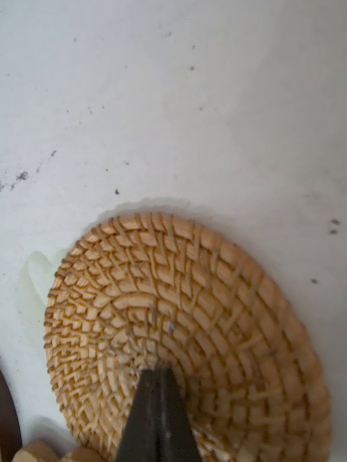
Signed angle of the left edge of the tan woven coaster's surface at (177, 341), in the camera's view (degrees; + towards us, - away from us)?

-27

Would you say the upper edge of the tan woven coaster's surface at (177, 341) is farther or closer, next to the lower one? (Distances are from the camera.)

Closer

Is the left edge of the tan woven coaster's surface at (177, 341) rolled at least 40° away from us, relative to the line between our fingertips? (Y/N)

N

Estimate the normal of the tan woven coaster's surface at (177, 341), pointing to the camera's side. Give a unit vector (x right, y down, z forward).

(-0.43, 0.12, -0.89)

